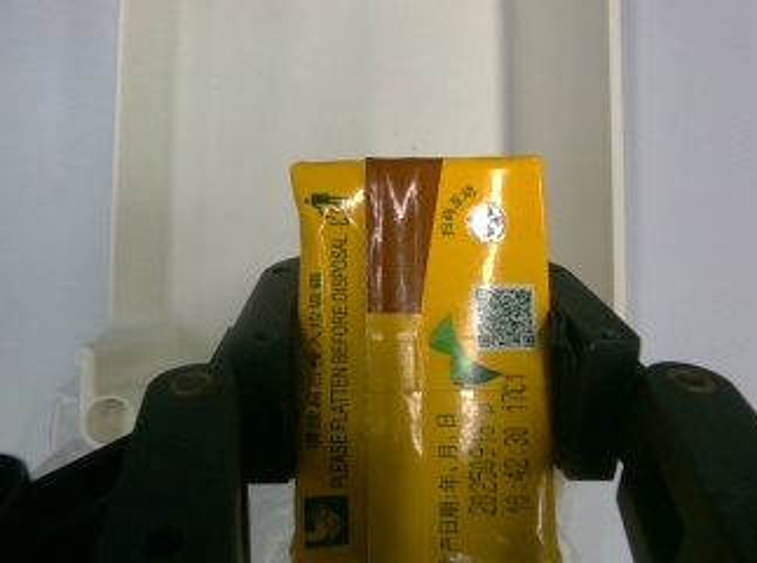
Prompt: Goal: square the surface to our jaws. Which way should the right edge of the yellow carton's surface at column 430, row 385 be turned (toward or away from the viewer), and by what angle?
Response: Turn it 2° toward the viewer

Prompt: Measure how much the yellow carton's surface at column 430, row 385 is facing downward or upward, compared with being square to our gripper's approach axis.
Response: 20° upward

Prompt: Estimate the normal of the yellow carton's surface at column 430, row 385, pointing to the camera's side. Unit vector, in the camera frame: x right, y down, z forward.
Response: x=0.03, y=-0.03, z=-1.00

